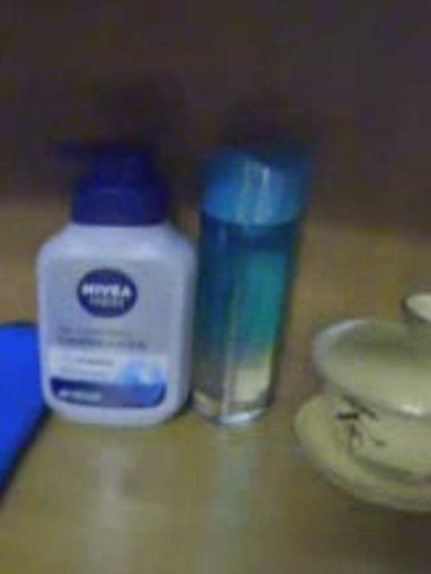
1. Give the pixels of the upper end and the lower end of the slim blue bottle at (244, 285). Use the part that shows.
(257, 145) and (234, 427)
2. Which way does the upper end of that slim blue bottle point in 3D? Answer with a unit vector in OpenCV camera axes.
(0.04, -0.92, -0.40)
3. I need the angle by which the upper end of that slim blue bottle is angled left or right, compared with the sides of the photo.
5 degrees right
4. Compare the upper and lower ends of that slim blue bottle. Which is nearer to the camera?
Upper
